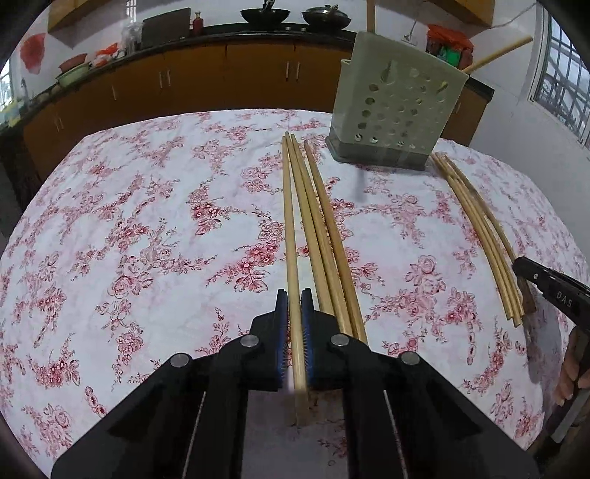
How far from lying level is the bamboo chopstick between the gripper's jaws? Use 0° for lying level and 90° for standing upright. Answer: 2°
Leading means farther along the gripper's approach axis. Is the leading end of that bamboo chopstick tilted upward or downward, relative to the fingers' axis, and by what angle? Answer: Upward by 35°
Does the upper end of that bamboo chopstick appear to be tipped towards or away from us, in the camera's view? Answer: Away from us
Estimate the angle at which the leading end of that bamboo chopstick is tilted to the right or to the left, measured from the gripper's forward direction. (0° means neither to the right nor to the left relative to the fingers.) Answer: To the left by 4°
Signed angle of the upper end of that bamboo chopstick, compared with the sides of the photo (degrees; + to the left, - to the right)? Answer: 4
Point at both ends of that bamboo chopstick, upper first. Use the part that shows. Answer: <284, 137> and <302, 424>
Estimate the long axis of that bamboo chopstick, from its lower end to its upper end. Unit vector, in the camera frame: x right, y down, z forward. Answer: [-0.06, -0.77, 0.64]
